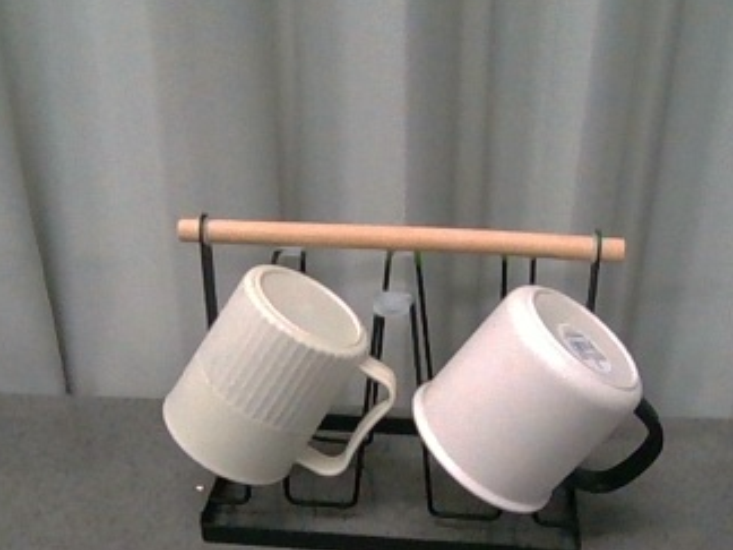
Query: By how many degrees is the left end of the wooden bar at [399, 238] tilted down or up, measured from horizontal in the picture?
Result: 3 degrees up
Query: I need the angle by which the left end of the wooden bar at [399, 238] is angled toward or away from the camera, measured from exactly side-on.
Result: 6 degrees away
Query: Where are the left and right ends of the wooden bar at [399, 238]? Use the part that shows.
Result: [177, 229] and [623, 249]
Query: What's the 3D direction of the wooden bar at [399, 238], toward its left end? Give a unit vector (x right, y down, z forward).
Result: x=-0.99, y=-0.05, z=0.14
